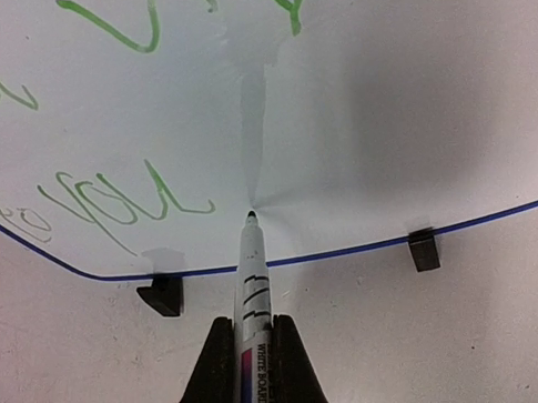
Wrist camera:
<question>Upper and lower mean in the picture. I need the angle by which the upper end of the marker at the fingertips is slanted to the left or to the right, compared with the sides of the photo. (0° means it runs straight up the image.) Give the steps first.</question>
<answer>Ends: upper (252,211); lower (252,402)
Result: 0°</answer>
